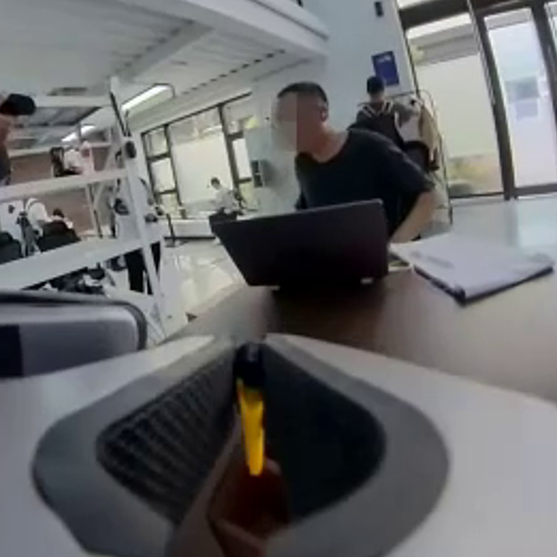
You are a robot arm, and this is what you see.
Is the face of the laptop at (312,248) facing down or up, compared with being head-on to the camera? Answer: down
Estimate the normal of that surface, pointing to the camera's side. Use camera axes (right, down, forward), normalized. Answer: x=-0.08, y=0.84, z=-0.54
